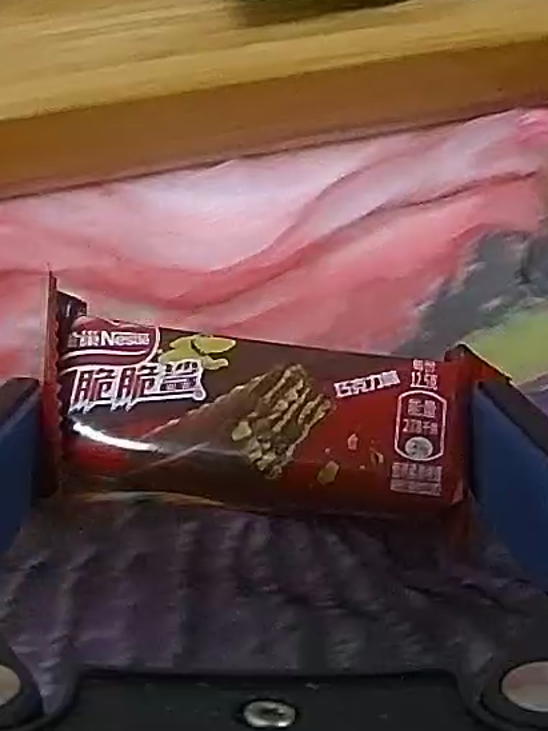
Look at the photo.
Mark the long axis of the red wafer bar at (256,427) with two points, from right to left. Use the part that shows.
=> (478,447) and (36,397)
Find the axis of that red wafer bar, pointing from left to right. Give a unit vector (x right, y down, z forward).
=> (0.99, 0.11, 0.01)
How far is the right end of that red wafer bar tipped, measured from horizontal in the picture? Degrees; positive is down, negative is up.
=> 7
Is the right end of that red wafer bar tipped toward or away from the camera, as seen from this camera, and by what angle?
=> 0 degrees.
